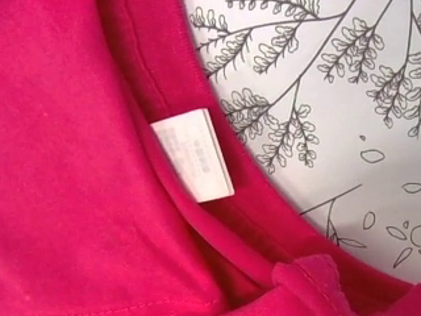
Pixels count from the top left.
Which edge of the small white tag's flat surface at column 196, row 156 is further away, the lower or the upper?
the lower edge

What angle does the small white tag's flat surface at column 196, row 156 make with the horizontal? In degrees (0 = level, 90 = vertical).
4°

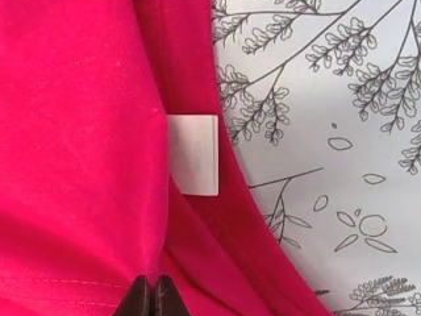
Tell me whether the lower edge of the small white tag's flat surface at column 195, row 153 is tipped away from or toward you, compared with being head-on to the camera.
away from me

